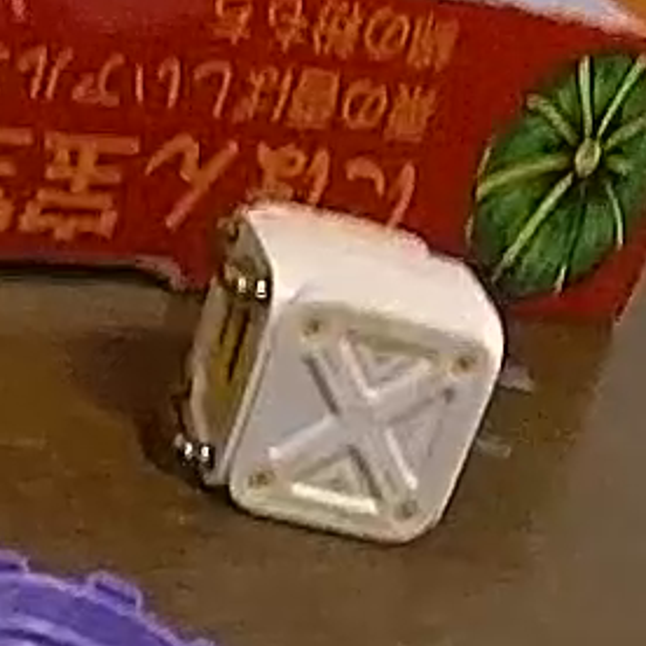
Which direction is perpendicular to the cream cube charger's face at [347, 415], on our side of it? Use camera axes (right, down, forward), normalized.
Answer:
x=0.27, y=0.46, z=-0.84
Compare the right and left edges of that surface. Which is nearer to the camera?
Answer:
Left
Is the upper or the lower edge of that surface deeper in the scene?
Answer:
Lower
